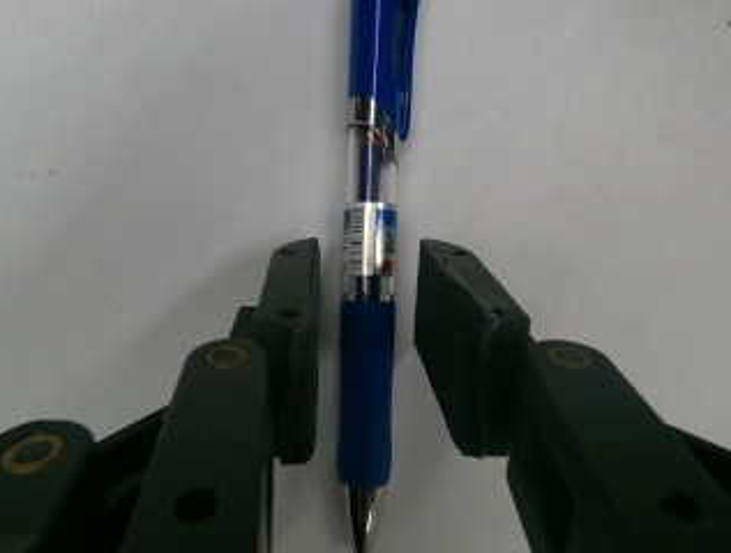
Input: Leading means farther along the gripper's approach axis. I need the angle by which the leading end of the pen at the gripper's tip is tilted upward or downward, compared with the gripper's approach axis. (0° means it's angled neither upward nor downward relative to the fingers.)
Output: 73° upward
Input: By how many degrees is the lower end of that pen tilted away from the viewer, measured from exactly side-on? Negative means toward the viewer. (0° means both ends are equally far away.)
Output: 0
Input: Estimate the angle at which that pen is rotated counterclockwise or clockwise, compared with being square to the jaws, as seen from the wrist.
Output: 2° clockwise
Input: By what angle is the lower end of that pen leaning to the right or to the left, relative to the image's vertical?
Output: 2° to the left
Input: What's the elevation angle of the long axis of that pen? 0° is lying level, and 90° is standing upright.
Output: 2°
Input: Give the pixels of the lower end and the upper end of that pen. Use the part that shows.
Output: column 358, row 552 and column 381, row 1
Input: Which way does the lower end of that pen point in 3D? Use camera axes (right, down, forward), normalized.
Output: [-0.04, 1.00, 0.00]
